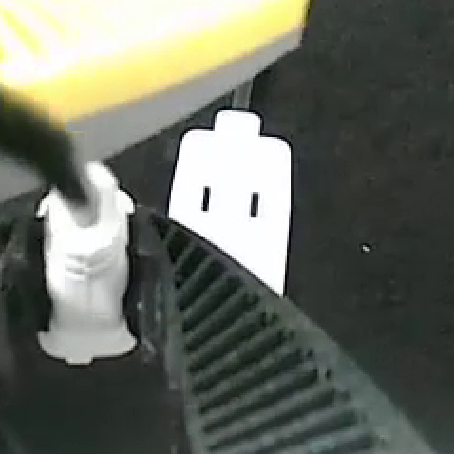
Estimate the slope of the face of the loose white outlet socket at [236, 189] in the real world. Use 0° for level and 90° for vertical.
3°
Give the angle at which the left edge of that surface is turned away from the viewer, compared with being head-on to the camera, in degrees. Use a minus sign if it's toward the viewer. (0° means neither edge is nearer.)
-3
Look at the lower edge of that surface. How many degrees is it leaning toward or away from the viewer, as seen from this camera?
17° toward the viewer
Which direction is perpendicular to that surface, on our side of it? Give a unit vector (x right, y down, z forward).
x=0.04, y=-0.26, z=-0.97
